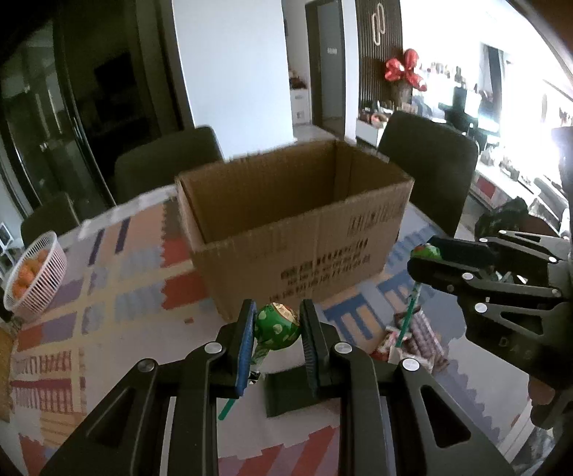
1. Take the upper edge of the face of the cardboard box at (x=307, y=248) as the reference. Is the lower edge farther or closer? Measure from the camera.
Farther.
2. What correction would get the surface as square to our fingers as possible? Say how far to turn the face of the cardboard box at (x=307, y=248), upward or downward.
Turn it 29° up.
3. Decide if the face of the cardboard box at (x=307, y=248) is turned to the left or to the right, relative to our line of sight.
Right.
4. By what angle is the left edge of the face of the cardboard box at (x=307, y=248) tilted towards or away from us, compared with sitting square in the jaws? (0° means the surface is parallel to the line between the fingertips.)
22° towards.
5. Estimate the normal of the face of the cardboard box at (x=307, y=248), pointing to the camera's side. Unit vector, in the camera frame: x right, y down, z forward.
x=0.41, y=0.62, z=-0.67
